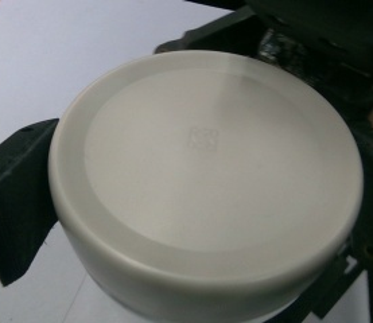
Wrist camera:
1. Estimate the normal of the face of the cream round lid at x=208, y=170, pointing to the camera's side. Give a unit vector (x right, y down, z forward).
[0.04, -0.55, -0.84]
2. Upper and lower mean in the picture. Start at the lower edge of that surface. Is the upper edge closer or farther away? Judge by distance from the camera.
Farther away
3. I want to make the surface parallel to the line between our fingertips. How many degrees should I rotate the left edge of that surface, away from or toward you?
Turn it 1° away from me
